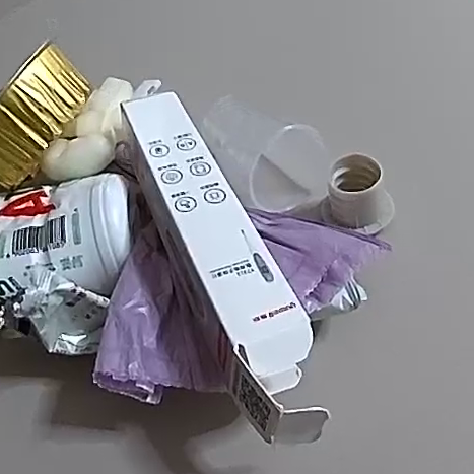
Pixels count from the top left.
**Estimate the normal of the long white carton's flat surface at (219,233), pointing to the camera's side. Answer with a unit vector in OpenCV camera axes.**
(-0.03, -0.67, -0.74)

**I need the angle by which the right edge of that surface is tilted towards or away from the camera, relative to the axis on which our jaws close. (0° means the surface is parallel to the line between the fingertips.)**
2° towards

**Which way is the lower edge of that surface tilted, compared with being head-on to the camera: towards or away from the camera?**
Towards

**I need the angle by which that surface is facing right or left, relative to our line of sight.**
4° left

